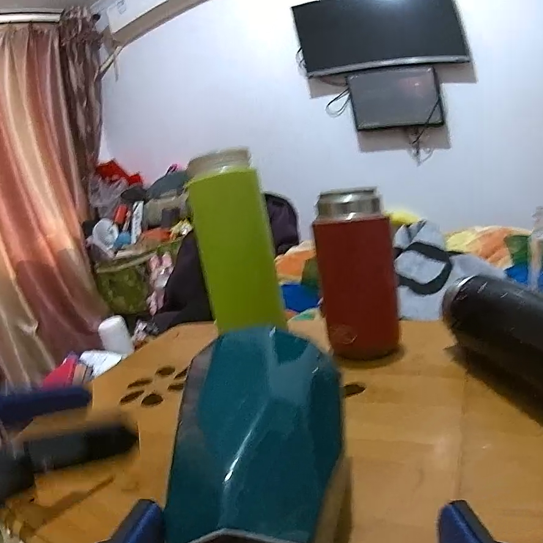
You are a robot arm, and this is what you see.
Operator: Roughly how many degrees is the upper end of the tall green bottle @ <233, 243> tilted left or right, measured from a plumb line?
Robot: 2° left
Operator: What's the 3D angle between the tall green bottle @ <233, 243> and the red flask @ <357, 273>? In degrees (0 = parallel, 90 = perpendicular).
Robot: 3°
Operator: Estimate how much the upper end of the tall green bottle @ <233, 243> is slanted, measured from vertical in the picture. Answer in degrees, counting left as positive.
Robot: 13
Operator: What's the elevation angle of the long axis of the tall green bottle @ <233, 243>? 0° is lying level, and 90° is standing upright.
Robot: 88°
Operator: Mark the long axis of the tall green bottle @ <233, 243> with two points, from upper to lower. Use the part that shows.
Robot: <213, 152> and <254, 334>
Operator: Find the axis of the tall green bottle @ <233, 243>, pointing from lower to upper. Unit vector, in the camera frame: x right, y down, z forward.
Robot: [-0.20, -0.97, -0.15]
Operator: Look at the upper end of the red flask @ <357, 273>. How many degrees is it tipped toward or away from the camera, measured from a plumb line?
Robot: 3° away
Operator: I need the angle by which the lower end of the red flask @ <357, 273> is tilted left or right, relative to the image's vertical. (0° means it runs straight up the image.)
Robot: 6° right
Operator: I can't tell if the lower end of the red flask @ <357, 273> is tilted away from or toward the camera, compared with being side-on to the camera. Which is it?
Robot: away
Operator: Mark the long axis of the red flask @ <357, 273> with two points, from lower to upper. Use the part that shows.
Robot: <365, 359> and <346, 189>
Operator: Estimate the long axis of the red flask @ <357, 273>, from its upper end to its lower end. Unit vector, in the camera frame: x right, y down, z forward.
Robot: [0.17, 0.98, 0.12]
